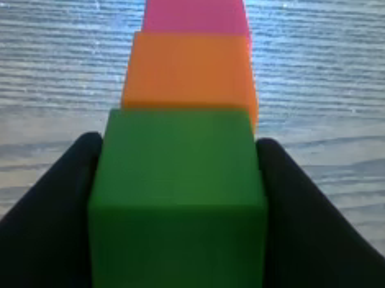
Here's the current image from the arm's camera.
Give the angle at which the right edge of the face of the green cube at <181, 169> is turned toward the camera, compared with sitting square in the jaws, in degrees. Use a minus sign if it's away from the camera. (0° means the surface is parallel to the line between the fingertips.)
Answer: 1
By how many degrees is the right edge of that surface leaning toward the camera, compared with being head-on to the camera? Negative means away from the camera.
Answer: 0
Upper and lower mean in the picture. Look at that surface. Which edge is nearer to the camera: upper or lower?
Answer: Lower
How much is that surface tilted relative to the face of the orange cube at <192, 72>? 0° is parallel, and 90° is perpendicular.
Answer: 0°
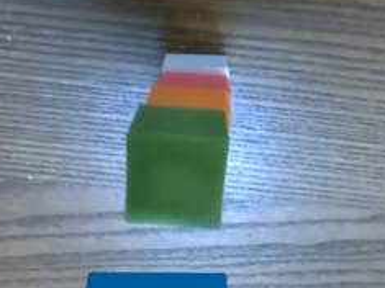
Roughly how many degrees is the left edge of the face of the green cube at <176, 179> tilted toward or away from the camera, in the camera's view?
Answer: Away by 2°
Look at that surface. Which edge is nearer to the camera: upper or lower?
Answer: Upper
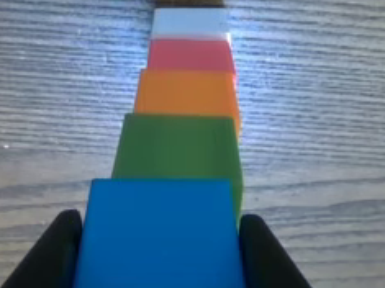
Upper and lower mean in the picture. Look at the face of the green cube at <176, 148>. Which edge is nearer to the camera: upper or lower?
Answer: Lower
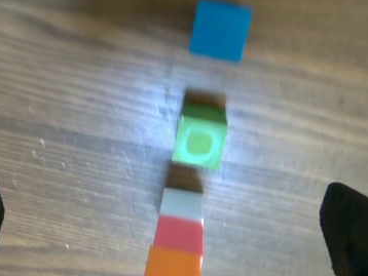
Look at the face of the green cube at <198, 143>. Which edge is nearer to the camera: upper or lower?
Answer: Upper
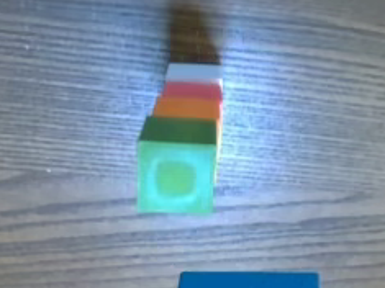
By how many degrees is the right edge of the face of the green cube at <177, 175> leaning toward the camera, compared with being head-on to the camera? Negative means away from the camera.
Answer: 2
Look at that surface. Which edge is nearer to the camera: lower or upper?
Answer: Upper
